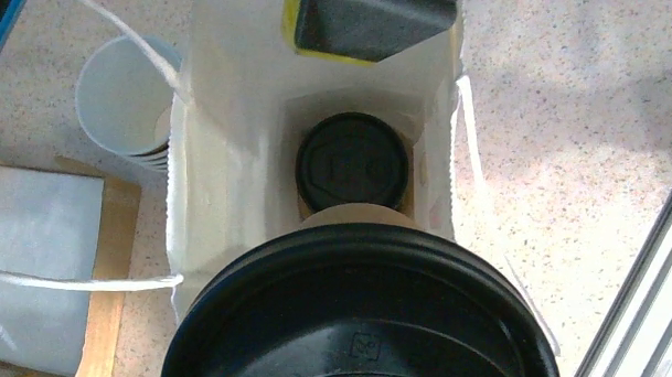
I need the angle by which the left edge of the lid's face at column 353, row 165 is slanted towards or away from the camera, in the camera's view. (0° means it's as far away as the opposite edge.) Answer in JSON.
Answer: {"direction": "away", "degrees": 3}
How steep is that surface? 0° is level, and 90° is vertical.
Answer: 6°
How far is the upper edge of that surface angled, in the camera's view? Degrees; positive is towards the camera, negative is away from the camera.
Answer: -10
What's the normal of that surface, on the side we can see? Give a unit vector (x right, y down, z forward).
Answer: x=-0.10, y=-0.12, z=-0.99
